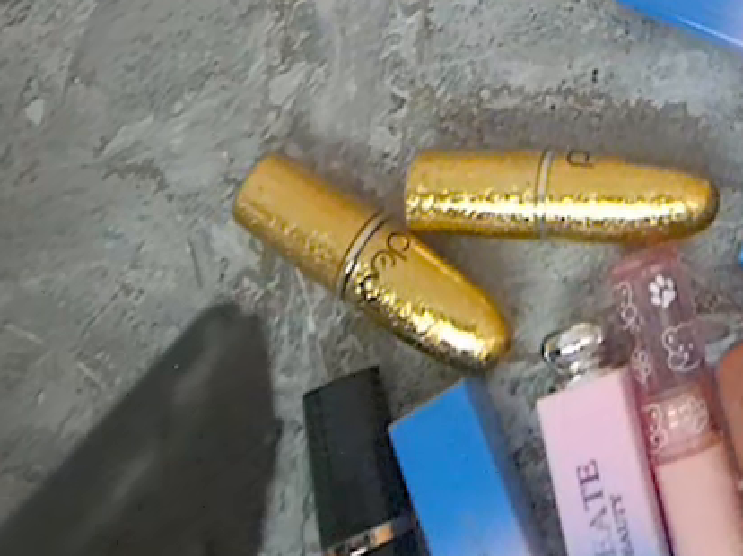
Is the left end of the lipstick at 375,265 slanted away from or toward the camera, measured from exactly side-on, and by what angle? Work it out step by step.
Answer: Ends: left 248,177; right 503,354
Axis, right to left (right, down, forward): x=-0.80, y=-0.52, z=0.28
Result: away by 17 degrees
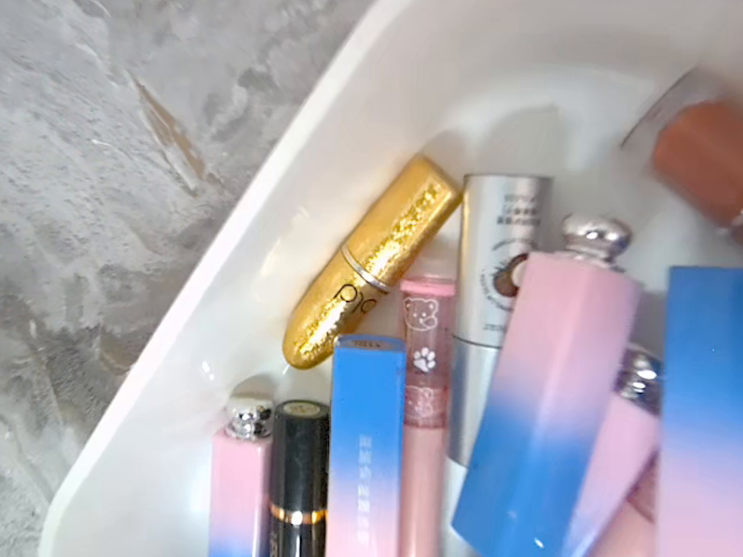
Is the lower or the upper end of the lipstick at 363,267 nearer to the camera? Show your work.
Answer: Ends: upper 444,173; lower 285,359
Axis, lower to upper (right, down, forward): x=0.64, y=-0.69, z=-0.33
Result: upper
